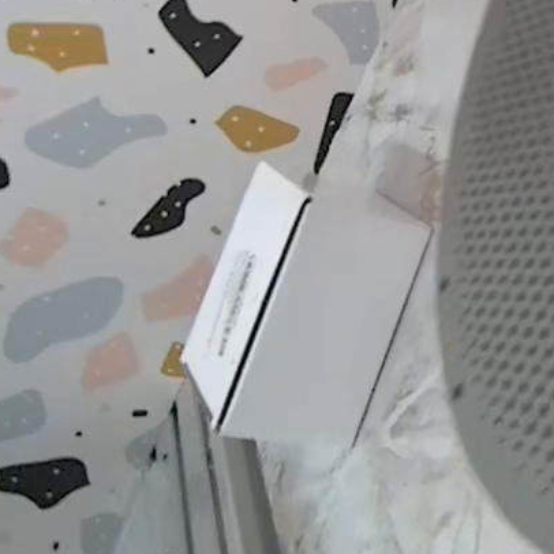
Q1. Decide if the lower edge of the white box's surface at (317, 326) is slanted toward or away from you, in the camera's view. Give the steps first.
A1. Normal (right, down, forward): [0.17, 0.23, -0.96]
Result: away

